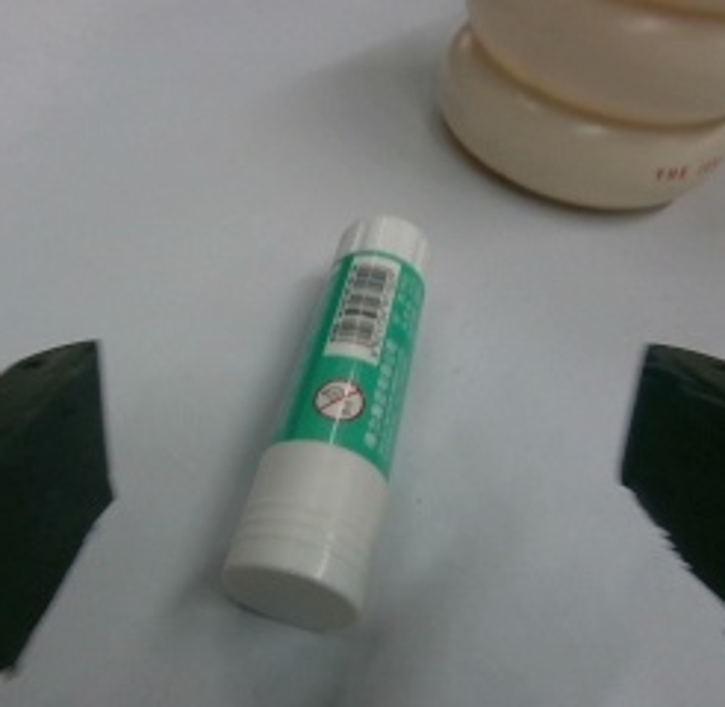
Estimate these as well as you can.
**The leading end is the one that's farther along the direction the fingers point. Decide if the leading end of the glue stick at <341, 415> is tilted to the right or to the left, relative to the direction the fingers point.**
to the right

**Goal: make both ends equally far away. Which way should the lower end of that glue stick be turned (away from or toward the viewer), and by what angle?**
turn it 37° away from the viewer

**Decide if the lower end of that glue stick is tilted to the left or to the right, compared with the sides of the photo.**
to the left

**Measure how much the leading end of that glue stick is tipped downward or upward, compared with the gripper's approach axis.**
33° upward

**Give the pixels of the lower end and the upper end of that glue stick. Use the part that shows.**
<285, 621> and <394, 218>

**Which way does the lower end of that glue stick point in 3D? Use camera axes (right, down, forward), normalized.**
x=-0.20, y=0.75, z=-0.63

